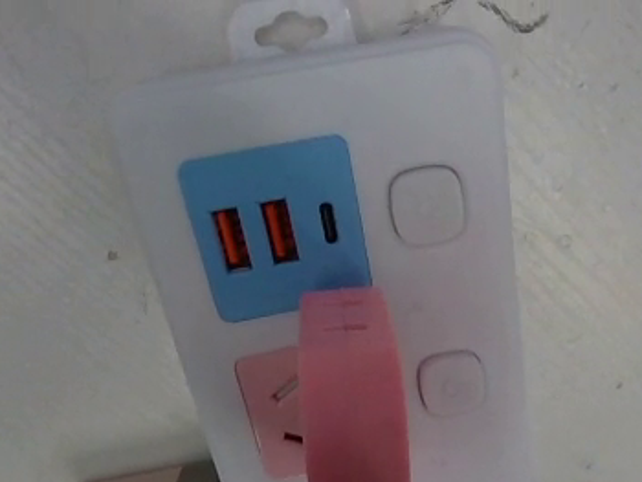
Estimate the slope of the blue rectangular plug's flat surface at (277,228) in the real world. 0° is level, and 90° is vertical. 3 deg
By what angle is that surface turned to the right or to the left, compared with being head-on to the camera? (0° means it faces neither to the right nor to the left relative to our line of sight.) left by 4 deg
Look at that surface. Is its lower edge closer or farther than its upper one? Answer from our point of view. farther
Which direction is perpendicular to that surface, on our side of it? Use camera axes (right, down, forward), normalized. [-0.02, 0.21, -0.98]
